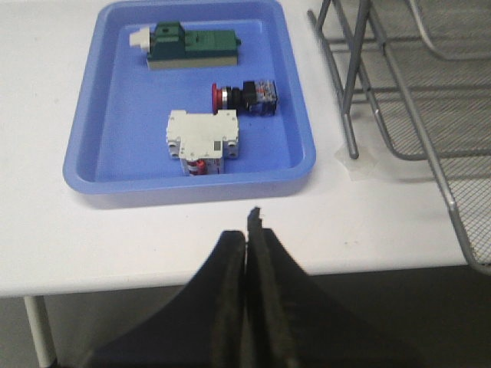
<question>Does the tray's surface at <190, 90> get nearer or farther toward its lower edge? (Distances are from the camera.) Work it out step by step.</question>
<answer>Normal (right, down, forward): x=0.00, y=-0.51, z=-0.86
Result: nearer</answer>
